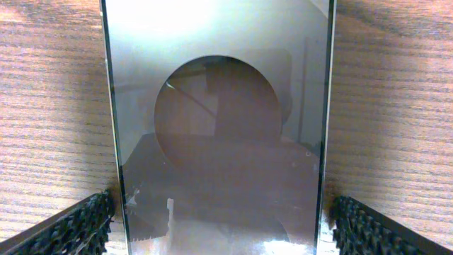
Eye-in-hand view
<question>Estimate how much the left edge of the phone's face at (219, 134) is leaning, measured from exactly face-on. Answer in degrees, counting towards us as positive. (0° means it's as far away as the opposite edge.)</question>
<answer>-3</answer>
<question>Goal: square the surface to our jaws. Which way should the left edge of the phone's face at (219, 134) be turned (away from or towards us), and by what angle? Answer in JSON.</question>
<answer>{"turn": "towards", "degrees": 1}</answer>
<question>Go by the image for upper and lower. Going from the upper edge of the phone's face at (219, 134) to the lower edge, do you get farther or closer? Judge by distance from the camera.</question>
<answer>farther</answer>
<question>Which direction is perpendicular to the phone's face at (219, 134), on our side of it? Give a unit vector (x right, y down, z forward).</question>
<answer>x=-0.03, y=0.18, z=-0.98</answer>
